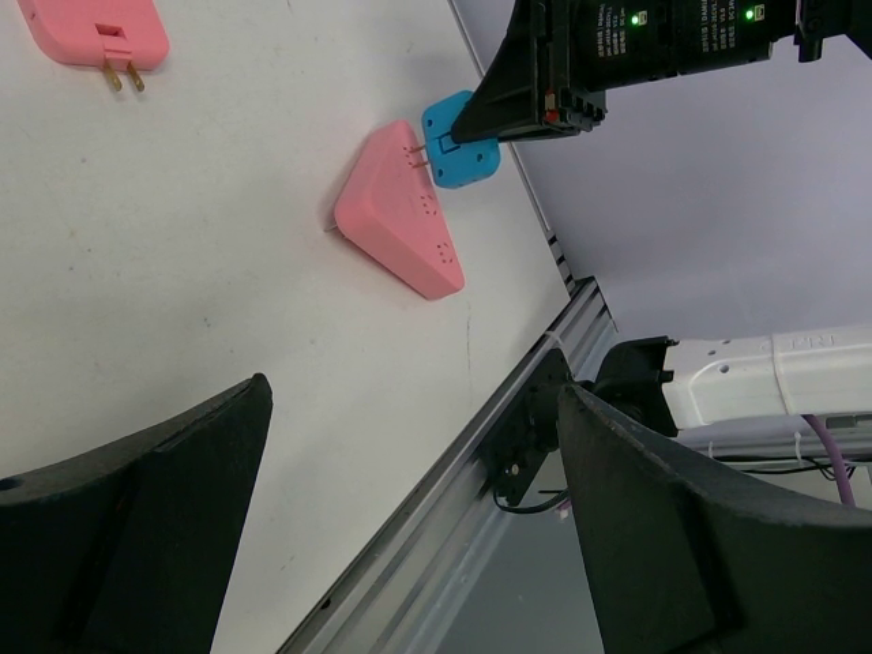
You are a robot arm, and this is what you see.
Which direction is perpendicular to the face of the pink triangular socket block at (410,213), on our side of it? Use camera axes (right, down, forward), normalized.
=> x=0.83, y=-0.25, z=-0.50
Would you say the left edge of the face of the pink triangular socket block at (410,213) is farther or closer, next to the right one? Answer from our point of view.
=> Closer.
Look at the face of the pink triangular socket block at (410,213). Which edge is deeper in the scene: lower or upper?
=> The upper edge.
